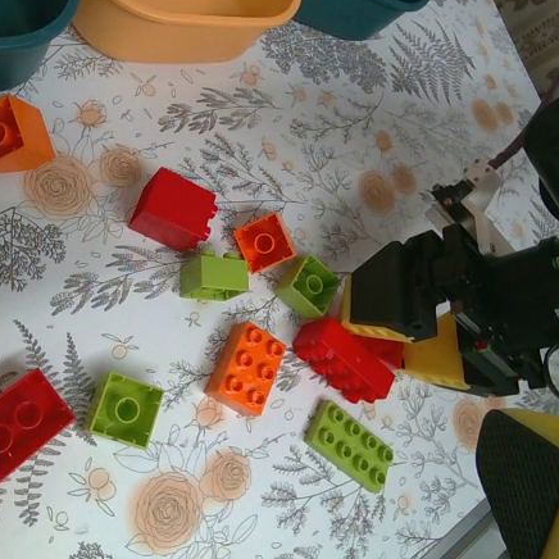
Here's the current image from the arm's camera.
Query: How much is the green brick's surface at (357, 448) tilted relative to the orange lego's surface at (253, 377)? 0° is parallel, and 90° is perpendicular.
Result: 1°.
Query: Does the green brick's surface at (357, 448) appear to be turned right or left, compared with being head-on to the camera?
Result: Right.
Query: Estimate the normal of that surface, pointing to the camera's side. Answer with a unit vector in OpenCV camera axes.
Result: (0.53, -0.23, -0.82)
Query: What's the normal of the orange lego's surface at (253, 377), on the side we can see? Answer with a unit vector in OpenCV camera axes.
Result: (0.53, -0.24, -0.81)
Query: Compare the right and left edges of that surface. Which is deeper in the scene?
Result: Right.
